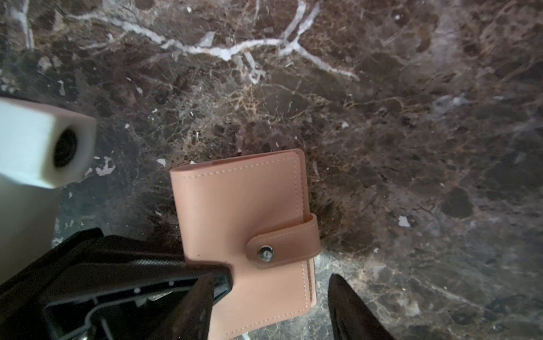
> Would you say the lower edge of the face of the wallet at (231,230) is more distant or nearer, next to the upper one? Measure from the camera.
more distant
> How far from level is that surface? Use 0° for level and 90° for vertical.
19 deg
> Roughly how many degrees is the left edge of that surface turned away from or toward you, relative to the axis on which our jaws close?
5 deg toward
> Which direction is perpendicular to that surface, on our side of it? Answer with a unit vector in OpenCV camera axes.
(0.11, 0.19, -0.98)
